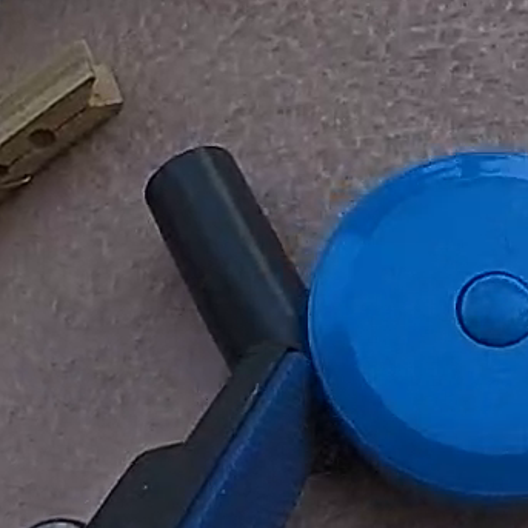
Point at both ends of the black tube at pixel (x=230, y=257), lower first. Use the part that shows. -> (x=285, y=359) and (x=178, y=154)
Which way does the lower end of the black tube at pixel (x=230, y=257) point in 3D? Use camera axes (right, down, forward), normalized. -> [0.43, 0.79, -0.43]
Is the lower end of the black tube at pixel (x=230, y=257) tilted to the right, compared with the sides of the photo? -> Yes
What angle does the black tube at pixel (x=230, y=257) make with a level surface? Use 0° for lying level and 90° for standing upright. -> 3°
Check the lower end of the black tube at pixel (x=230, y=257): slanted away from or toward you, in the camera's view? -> Toward
